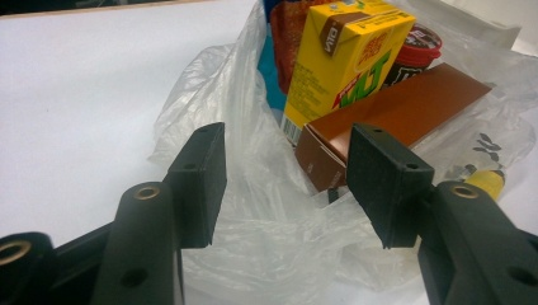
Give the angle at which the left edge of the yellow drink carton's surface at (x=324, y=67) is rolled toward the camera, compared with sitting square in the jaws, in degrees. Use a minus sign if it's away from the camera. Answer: -45
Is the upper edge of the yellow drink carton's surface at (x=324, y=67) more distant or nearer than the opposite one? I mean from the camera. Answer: nearer
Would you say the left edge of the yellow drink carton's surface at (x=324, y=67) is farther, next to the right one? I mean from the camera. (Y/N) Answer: Y
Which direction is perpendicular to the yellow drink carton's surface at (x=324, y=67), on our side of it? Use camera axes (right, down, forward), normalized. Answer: [-0.70, 0.44, -0.56]
